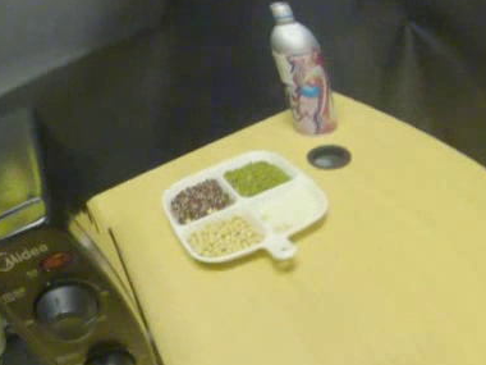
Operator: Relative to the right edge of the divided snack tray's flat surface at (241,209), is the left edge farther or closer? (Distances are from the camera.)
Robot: farther
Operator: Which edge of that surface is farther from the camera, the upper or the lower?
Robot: the upper edge
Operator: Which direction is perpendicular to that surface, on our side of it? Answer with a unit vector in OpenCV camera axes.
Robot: [-0.19, -0.80, -0.57]
